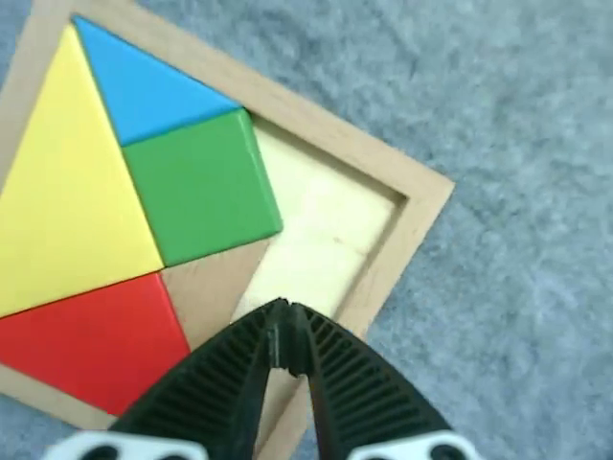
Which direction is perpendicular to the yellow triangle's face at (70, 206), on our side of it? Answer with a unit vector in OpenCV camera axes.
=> (-0.06, 0.20, -0.98)
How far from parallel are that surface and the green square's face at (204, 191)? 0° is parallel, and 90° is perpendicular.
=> 2°.
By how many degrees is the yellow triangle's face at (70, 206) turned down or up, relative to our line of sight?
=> 11° down.
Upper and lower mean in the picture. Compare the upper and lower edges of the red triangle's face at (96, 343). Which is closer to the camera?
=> Upper.
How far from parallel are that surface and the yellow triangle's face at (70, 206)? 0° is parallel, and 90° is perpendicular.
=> 2°.
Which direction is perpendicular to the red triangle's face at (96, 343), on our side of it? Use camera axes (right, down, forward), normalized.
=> (-0.07, 0.18, -0.98)
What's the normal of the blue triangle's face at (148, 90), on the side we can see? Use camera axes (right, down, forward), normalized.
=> (-0.04, 0.20, -0.98)
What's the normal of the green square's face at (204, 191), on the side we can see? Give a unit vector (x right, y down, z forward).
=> (-0.06, 0.17, -0.98)
